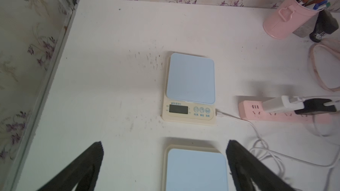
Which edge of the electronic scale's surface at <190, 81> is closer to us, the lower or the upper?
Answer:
the lower edge
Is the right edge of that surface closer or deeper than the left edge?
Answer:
deeper
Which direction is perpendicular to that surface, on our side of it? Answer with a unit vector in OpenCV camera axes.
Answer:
x=0.09, y=-0.25, z=-0.96
